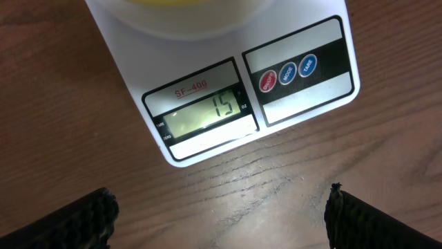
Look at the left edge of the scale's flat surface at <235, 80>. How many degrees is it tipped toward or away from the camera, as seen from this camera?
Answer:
7 degrees toward
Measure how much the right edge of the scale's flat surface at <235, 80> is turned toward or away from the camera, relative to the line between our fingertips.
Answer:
3 degrees away
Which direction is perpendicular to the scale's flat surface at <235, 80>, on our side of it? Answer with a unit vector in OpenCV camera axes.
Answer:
(0.05, 0.31, -0.95)
